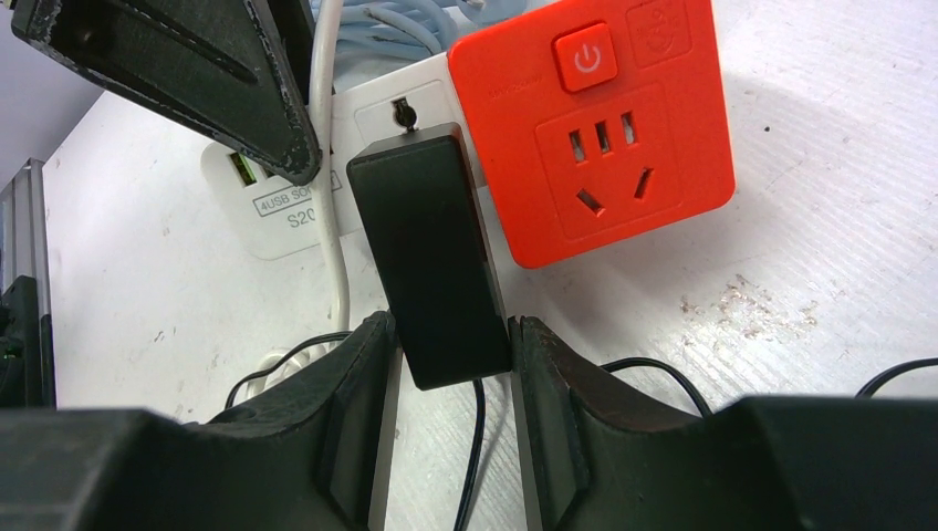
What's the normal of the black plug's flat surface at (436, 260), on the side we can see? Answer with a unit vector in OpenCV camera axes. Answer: [-0.02, 0.29, -0.96]
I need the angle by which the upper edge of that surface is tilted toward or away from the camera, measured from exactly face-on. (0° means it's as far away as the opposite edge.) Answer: Toward by 17 deg
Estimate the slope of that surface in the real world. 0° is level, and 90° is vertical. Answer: 46 deg
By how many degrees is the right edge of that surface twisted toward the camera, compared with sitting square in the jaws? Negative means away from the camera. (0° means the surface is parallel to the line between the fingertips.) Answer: 2
